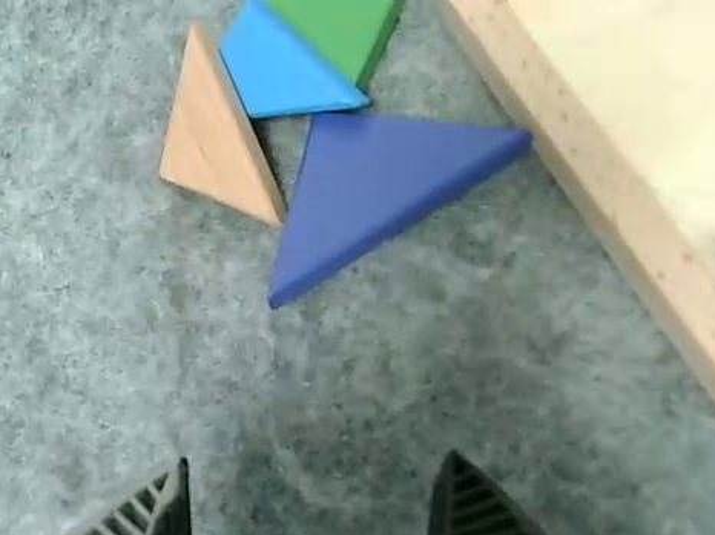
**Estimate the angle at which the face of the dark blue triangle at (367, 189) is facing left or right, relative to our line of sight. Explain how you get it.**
Normal (right, down, forward): x=-0.16, y=-0.41, z=-0.90
Result: Left by 10°.

